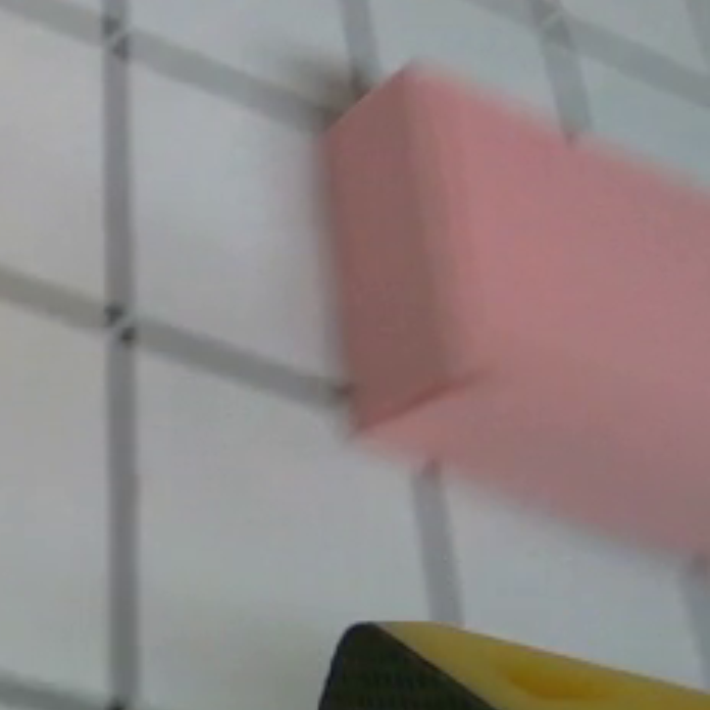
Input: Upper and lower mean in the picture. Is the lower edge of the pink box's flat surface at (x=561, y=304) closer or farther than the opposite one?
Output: Closer.
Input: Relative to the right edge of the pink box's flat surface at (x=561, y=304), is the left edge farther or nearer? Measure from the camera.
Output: Nearer.
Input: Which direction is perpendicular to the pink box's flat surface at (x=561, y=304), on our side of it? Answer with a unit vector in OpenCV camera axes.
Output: x=0.69, y=-0.37, z=-0.62
